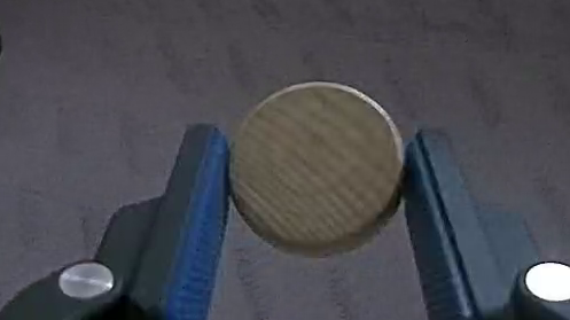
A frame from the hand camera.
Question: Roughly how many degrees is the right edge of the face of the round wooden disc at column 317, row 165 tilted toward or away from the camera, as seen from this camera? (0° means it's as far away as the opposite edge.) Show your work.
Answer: Normal (right, down, forward): [-0.16, -0.36, -0.92]
Result: toward by 7°

